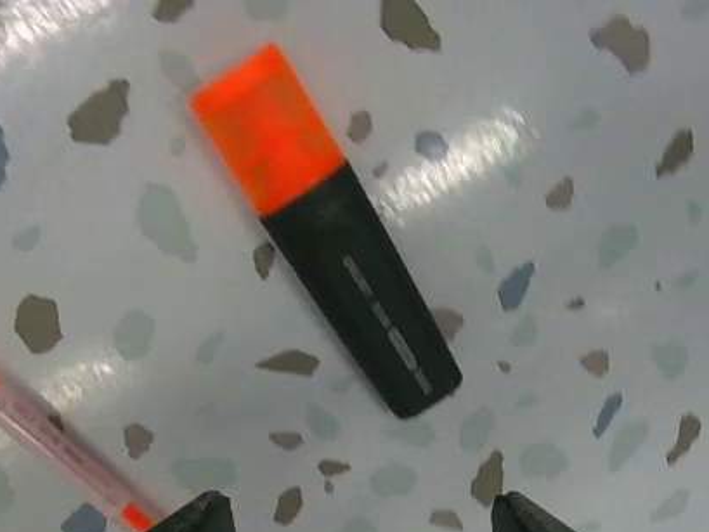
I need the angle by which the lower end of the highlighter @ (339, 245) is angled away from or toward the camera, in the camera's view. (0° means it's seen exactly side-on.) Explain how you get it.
Ends: lower (432, 404); upper (234, 66)
Axis, upper to lower (right, down, forward): x=0.49, y=0.83, z=0.27
Result: Away by 15°.
